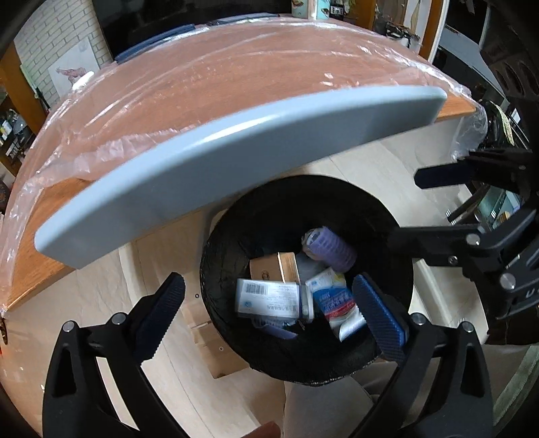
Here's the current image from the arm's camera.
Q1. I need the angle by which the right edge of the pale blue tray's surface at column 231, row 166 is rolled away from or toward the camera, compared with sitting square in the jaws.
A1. 25° away from the camera

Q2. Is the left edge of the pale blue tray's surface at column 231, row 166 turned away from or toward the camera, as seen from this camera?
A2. Toward the camera

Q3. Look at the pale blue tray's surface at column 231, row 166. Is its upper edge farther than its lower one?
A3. No

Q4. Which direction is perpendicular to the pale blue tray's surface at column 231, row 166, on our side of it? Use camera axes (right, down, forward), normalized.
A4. x=0.43, y=0.79, z=-0.44

